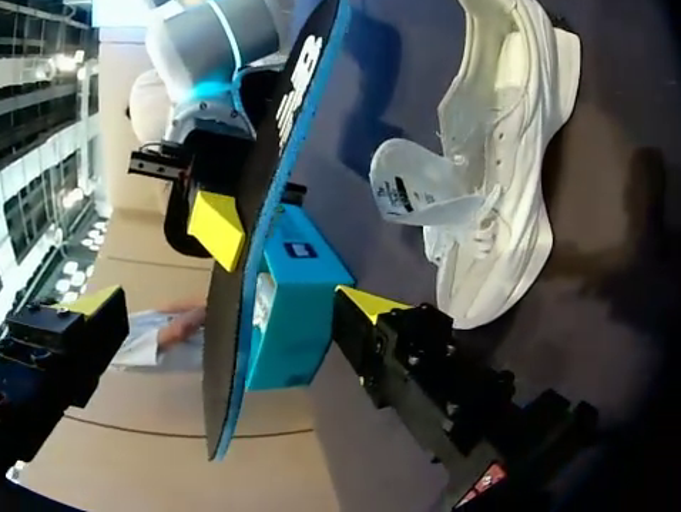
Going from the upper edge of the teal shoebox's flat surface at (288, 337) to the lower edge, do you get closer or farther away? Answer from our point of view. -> Farther away
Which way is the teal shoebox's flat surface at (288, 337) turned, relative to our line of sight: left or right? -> Right
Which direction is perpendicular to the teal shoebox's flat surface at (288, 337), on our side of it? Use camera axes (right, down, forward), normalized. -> x=0.44, y=0.50, z=-0.74
